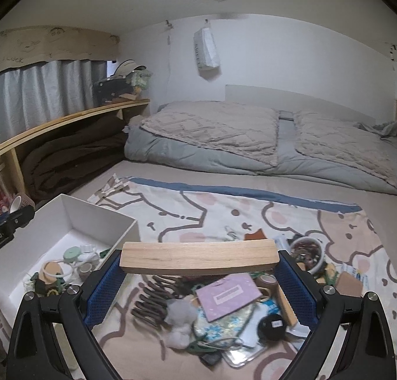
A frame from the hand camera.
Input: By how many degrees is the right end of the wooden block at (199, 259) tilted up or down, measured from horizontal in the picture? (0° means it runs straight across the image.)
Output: 0 degrees.
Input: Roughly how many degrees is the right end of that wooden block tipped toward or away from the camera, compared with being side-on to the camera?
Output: Away by 2 degrees.
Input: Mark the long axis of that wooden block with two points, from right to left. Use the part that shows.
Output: (278, 255) and (120, 255)
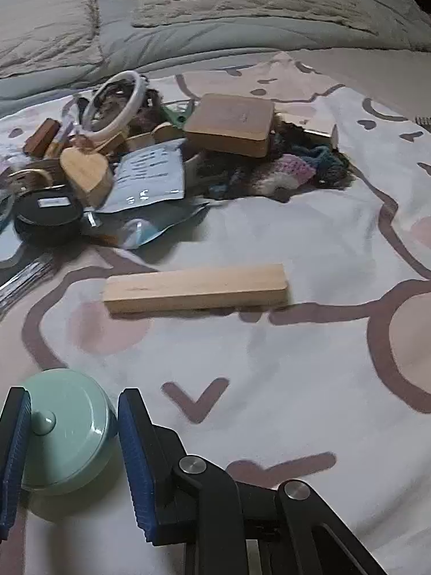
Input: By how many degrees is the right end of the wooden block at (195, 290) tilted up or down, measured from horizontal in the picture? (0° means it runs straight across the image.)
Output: Up by 4 degrees.
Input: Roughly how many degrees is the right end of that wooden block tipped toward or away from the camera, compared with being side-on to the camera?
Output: Toward by 5 degrees.
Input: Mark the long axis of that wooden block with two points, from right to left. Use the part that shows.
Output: (287, 284) and (102, 296)
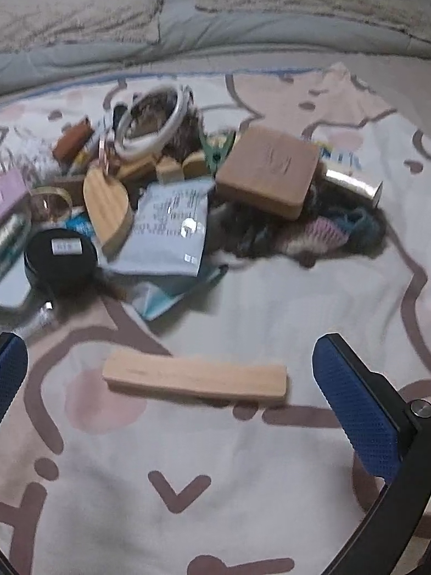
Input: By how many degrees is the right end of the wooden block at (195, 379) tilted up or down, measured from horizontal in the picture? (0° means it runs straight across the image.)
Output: Down by 6 degrees.
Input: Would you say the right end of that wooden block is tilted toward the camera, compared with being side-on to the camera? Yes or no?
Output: Yes.
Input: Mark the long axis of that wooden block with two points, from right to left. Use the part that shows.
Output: (287, 385) and (103, 365)
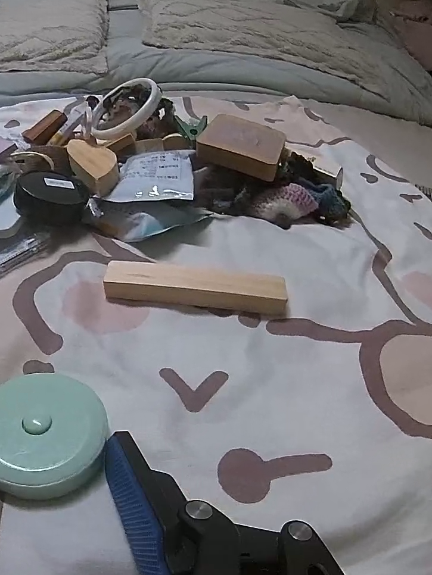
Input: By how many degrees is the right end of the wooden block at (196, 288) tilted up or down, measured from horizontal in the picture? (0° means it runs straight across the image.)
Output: Down by 7 degrees.
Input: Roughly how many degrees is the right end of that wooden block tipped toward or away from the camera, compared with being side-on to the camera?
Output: 0 degrees.
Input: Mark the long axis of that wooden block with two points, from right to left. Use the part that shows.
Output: (288, 300) and (103, 279)
